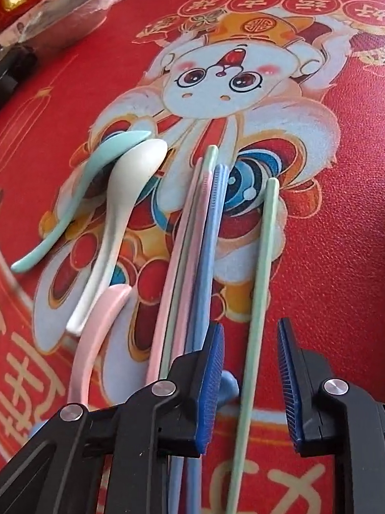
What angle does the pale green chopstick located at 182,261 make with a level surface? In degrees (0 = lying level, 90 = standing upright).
2°
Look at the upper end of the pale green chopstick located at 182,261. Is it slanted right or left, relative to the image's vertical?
right
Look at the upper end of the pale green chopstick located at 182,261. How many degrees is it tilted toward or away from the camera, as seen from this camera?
21° away
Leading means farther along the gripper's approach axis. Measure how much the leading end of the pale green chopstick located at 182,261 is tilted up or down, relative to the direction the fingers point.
55° up
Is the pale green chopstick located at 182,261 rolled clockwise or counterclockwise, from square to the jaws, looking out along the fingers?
clockwise
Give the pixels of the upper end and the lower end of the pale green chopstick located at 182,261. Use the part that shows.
209,144 and 162,379
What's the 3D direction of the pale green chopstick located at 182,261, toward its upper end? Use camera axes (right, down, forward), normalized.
[0.18, -0.93, 0.32]
